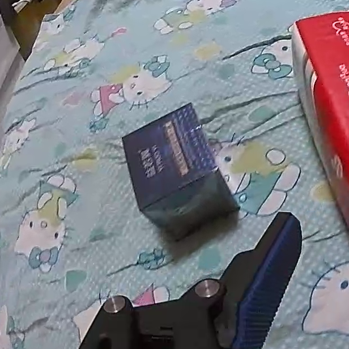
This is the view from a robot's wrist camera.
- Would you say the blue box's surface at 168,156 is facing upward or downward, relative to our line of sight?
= Up.
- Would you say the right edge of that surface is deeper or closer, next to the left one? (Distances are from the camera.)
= Closer.
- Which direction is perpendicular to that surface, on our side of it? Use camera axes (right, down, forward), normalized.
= (-0.37, -0.45, -0.81)
